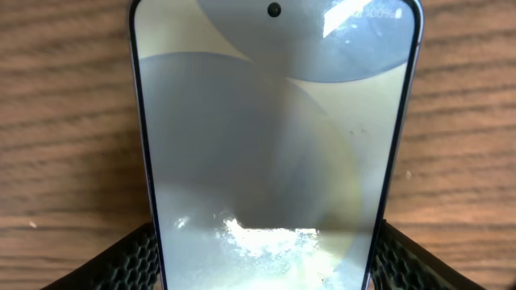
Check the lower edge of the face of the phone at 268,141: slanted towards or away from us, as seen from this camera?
Away from us
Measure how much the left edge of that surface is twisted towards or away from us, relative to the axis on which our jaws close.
Away from us by 1°
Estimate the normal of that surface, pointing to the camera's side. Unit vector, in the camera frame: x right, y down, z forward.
x=-0.03, y=0.31, z=-0.95
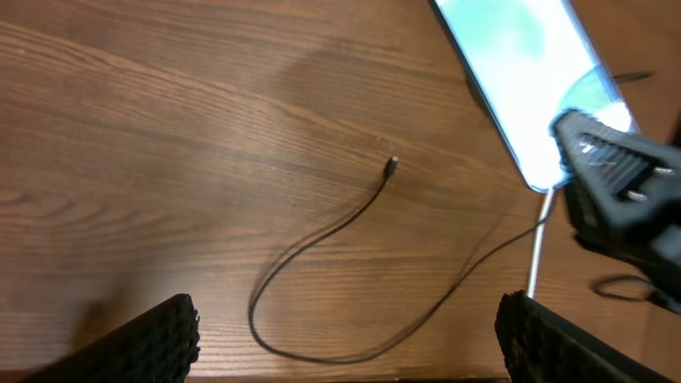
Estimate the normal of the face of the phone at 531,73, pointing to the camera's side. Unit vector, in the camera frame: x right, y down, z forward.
x=0.00, y=0.06, z=-1.00
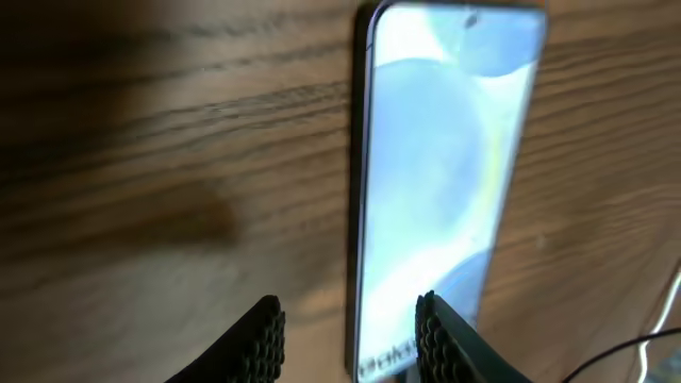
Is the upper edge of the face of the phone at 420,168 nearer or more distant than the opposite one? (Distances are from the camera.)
Nearer
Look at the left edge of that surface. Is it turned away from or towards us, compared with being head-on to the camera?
Towards us
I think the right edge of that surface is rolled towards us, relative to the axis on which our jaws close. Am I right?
No
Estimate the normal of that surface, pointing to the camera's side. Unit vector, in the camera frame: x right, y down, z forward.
x=0.46, y=0.39, z=-0.80
